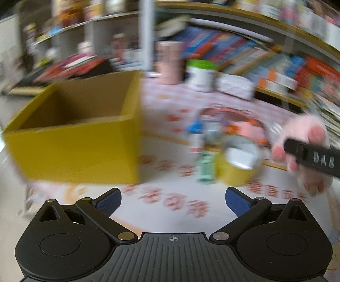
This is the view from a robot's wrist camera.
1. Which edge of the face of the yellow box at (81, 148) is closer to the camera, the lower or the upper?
the upper edge
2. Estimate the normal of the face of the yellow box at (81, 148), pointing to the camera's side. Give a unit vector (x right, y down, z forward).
x=0.08, y=0.65, z=-0.76
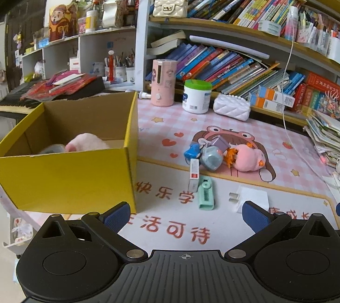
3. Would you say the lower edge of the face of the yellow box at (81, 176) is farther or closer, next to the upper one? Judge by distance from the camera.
farther
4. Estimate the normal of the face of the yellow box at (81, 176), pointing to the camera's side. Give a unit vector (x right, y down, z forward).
x=0.13, y=0.59, z=-0.80
